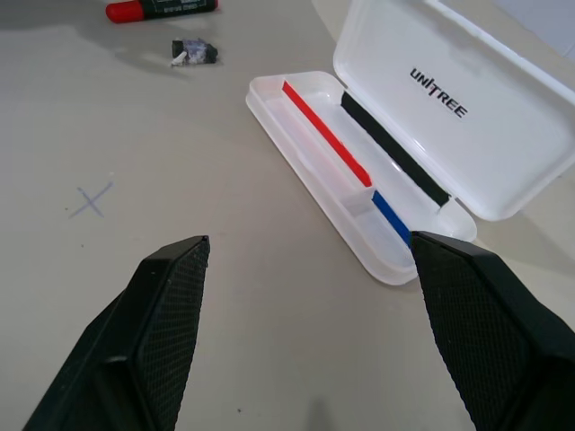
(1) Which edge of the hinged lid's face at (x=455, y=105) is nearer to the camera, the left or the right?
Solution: right
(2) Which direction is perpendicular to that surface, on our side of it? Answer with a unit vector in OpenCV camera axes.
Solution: x=-0.84, y=0.29, z=-0.46
